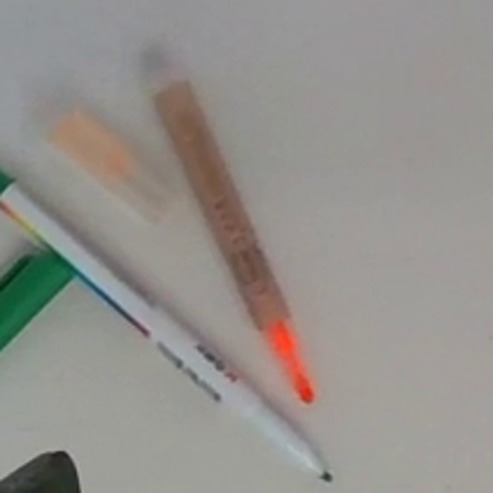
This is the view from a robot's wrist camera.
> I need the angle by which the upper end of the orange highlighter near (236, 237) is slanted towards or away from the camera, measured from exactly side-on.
Away by 5 degrees
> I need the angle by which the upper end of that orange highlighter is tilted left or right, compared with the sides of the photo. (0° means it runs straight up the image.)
Left by 24 degrees
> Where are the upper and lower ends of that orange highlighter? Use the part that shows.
(159, 63) and (310, 403)
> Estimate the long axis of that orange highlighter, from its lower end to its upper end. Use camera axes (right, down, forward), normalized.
x=-0.41, y=-0.91, z=0.08
